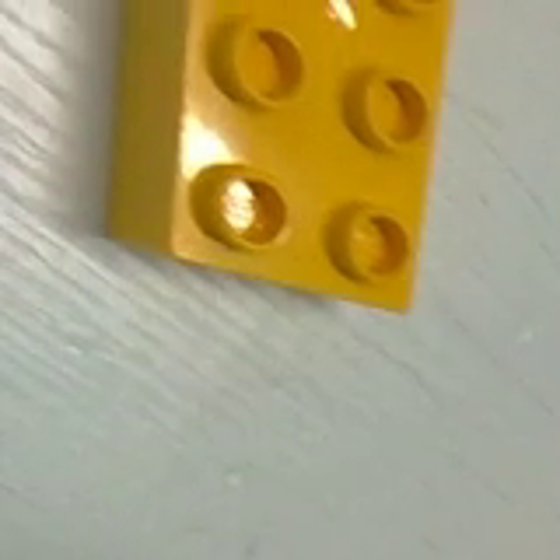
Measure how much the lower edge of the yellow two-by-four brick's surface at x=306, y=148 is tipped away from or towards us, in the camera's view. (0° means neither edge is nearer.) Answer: 4° away
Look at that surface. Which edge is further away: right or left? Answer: right
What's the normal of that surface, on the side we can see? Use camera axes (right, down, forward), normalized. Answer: (0.42, 0.12, -0.90)
